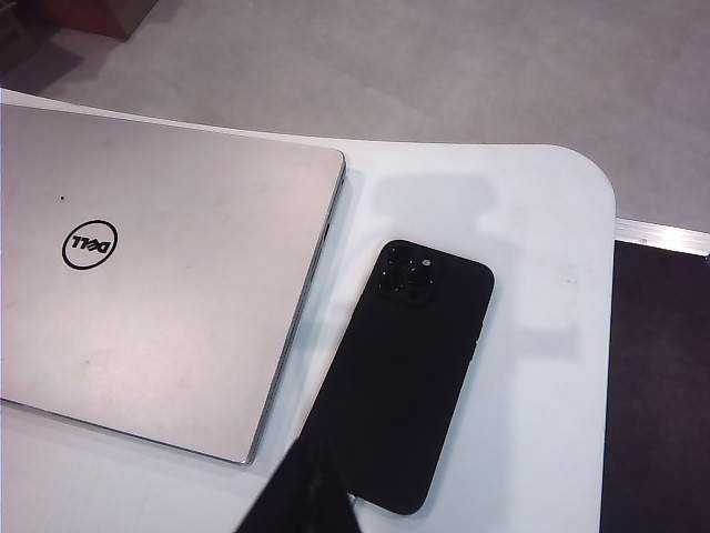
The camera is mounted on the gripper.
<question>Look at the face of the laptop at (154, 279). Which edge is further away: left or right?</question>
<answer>The left edge</answer>
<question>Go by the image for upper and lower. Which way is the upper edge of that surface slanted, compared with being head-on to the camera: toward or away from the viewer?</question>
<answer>Away from the viewer</answer>
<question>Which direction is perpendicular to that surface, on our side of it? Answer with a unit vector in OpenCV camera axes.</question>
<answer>[-0.10, -0.44, -0.89]</answer>
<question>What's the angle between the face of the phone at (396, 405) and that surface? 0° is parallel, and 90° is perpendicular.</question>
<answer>1 deg</answer>
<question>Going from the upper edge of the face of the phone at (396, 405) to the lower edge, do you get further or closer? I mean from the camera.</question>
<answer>Closer</answer>
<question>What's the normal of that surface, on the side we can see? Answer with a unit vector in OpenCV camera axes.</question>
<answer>[-0.11, -0.43, -0.90]</answer>
